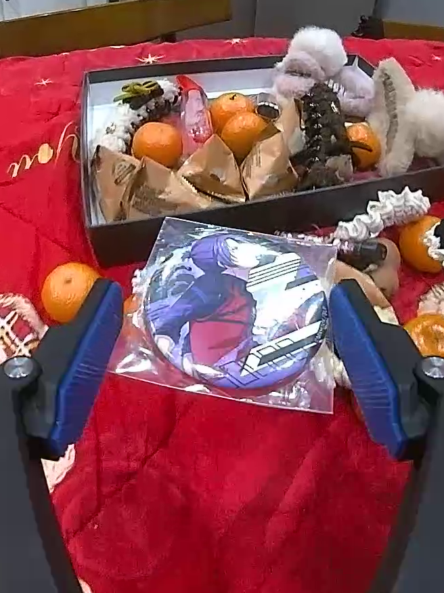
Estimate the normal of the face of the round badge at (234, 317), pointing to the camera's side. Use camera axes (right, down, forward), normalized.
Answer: (0.04, -0.49, -0.87)
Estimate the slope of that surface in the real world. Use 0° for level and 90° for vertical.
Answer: 3 degrees
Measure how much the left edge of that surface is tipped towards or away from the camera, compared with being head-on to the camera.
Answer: 4 degrees towards
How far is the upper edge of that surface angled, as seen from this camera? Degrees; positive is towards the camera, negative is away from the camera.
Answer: -27
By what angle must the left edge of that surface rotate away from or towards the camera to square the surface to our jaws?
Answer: turn it 2 degrees away from the camera
